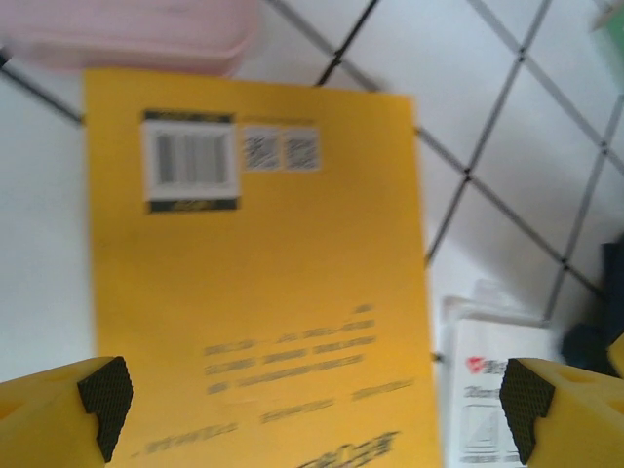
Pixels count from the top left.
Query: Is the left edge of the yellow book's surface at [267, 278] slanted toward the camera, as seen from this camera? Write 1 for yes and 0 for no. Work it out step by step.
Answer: Normal (right, down, forward): [0.40, -0.07, -0.91]
Result: 1
